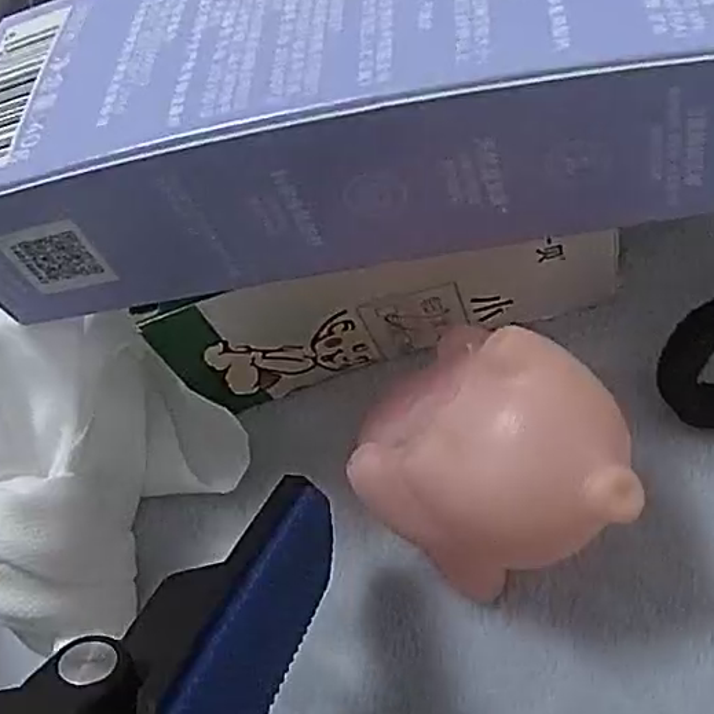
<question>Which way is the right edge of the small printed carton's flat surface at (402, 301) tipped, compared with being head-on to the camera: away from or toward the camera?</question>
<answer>Away</answer>
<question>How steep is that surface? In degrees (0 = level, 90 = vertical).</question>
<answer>87°</answer>
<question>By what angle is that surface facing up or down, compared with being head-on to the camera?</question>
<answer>57° down</answer>
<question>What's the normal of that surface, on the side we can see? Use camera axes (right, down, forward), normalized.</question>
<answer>[0.15, 0.86, -0.49]</answer>
